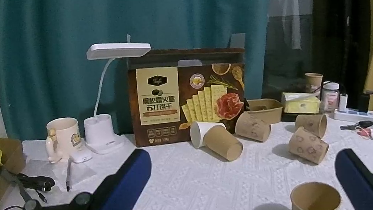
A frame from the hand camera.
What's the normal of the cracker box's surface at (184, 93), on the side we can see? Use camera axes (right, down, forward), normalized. (0.22, 0.26, -0.94)
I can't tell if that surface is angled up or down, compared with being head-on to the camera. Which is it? Down.
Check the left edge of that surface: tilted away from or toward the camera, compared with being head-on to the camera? Toward.
